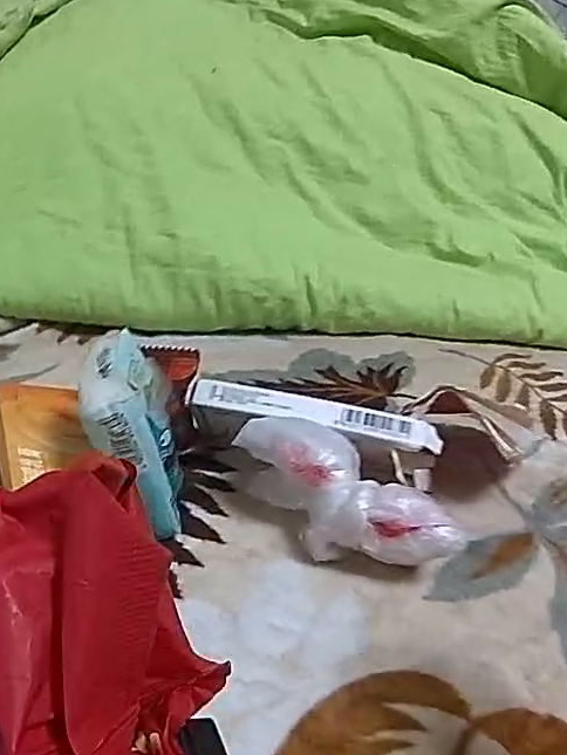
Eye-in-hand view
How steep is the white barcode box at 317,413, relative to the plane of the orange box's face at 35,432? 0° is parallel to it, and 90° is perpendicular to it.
13°.
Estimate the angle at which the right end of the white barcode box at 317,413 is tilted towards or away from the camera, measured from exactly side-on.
6° towards the camera.
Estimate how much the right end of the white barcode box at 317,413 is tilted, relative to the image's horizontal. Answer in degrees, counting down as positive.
12
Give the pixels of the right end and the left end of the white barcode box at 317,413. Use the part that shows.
442,440 and 190,389
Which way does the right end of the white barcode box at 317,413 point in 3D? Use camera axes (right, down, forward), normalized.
[0.97, 0.17, -0.15]
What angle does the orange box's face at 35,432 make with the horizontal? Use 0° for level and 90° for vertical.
15°.
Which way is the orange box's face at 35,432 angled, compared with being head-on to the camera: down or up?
Up.
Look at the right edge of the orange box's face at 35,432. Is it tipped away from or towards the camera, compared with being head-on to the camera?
Away from the camera.
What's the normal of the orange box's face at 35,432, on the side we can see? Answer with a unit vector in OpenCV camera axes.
[0.33, -0.89, -0.32]
